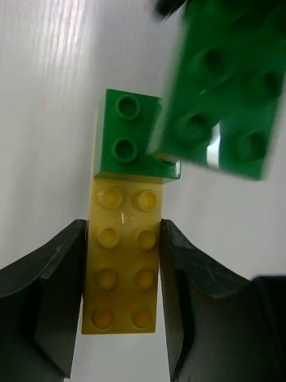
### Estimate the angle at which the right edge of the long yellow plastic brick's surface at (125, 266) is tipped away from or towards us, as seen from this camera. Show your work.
Normal (right, down, forward): [0.18, -0.03, -0.98]
Result: 7 degrees away from us

